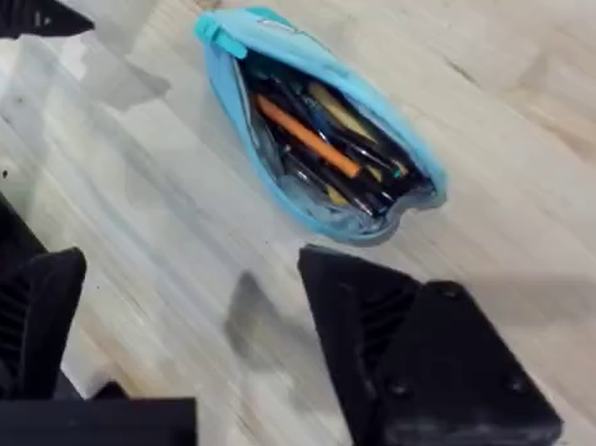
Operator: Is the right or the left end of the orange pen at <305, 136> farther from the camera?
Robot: the left end
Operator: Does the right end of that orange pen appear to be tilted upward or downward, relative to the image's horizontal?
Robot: downward
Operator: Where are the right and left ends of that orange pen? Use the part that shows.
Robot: <357, 175> and <254, 98>
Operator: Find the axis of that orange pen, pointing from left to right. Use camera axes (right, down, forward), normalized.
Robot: x=0.74, y=0.64, z=-0.21
